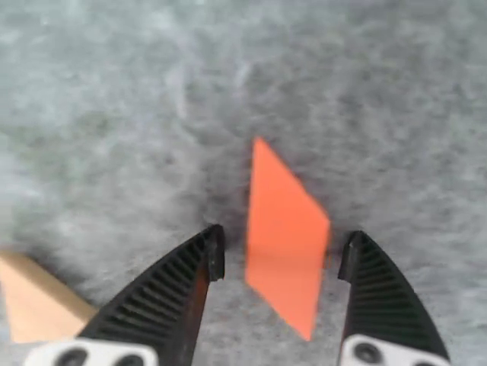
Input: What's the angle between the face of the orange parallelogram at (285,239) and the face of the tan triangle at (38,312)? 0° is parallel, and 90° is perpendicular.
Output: 4°
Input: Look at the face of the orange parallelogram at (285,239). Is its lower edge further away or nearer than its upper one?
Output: Further away
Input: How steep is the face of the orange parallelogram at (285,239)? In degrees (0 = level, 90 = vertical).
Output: 3°
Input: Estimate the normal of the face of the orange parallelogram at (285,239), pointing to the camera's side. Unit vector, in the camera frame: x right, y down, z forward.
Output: x=-0.05, y=0.30, z=-0.95
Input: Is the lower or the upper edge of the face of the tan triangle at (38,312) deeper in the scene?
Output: The lower edge
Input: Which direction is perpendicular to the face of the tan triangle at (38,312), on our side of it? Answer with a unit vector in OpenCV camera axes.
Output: x=0.01, y=0.27, z=-0.96
